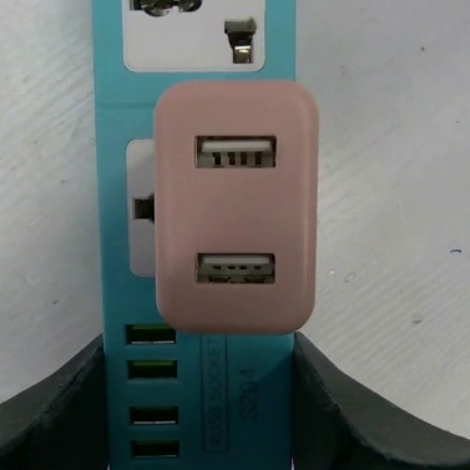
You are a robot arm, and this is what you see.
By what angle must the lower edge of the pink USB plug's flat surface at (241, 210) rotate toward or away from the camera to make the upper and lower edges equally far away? turn it 1° toward the camera
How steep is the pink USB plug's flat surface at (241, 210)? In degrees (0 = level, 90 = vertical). 14°
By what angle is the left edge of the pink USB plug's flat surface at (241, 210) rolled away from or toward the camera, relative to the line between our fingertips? 0°
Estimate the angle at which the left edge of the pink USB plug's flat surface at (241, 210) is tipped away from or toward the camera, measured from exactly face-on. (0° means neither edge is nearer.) 2° toward
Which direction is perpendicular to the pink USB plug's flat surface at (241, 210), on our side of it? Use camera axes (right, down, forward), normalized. (0.02, 0.07, -1.00)
